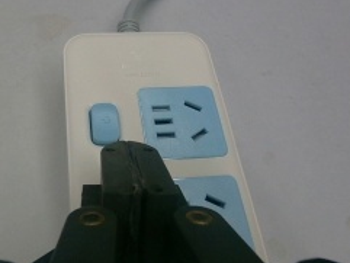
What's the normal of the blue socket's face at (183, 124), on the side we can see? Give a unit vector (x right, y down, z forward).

(0.26, -0.44, -0.86)

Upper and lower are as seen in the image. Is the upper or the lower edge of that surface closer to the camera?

The lower edge.

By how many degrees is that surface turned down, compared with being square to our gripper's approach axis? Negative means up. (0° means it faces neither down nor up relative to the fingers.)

-41

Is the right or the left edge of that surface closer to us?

The left edge.

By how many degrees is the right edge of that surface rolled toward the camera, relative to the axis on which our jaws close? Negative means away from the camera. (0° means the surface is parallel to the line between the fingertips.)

-2

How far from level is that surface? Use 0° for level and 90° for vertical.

0°.

